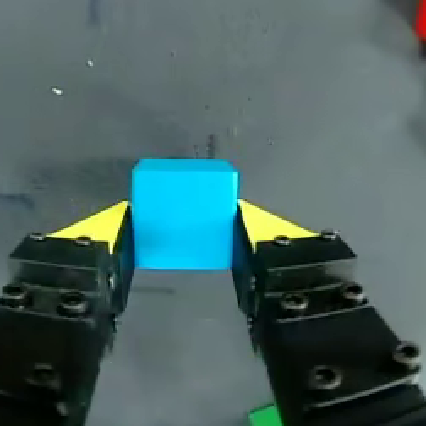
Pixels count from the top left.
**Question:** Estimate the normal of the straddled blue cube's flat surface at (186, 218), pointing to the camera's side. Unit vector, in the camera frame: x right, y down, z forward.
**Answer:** (0.10, 0.33, -0.94)

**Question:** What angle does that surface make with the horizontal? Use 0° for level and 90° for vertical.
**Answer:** 5 degrees

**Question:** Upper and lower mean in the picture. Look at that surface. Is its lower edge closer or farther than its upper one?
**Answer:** Farther

